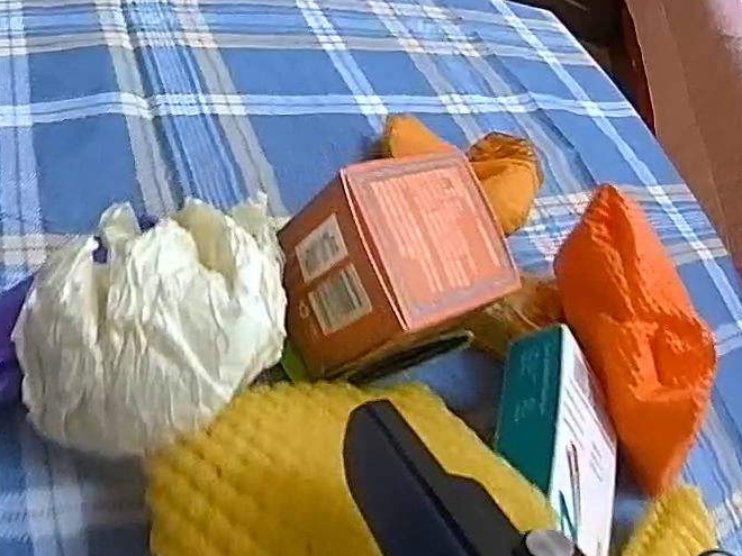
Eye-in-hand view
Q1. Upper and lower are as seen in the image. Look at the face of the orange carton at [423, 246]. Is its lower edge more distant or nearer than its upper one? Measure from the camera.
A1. Nearer

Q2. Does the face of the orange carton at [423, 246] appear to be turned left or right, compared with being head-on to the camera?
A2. Right

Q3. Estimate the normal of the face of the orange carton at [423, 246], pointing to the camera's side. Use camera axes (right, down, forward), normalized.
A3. x=0.53, y=-0.35, z=-0.77

